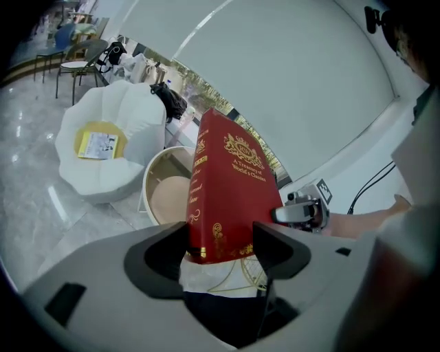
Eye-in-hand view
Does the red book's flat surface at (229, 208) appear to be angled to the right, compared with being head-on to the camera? yes
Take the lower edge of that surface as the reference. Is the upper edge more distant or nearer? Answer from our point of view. more distant
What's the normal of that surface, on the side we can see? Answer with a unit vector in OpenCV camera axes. (0.56, -0.42, -0.71)
